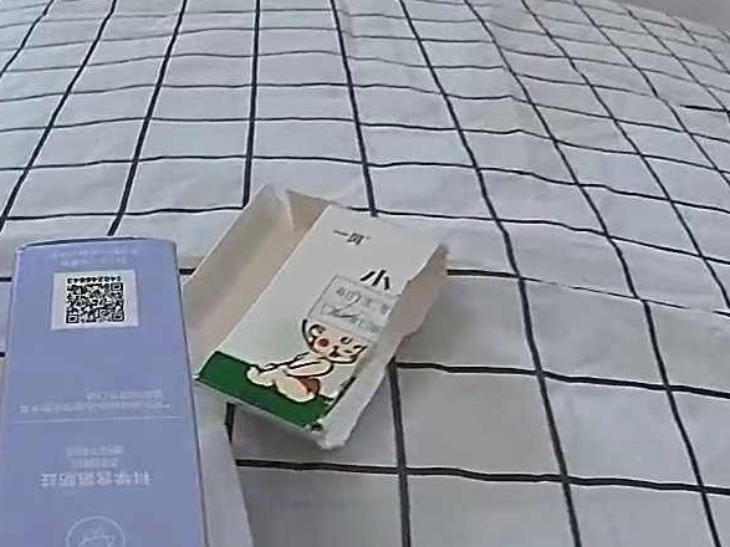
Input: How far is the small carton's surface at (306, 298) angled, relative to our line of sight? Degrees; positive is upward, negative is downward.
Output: 44
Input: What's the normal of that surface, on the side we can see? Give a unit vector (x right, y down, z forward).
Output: x=0.03, y=-0.72, z=-0.69
